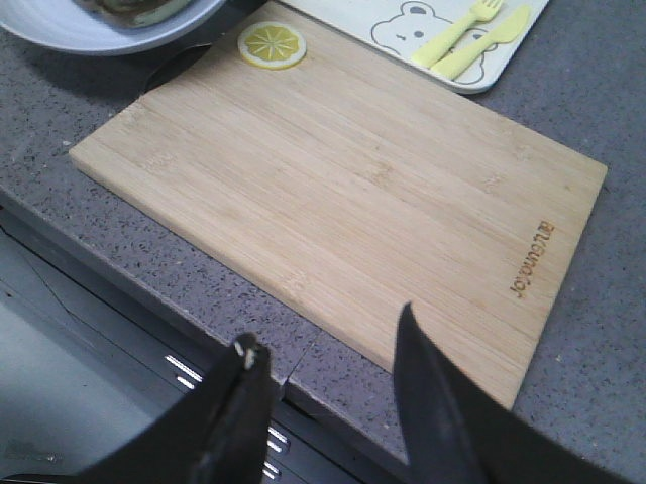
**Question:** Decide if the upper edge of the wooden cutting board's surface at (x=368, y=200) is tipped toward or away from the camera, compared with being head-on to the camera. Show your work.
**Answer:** Normal (right, down, forward): x=0.11, y=-0.52, z=-0.85
Result: away from the camera

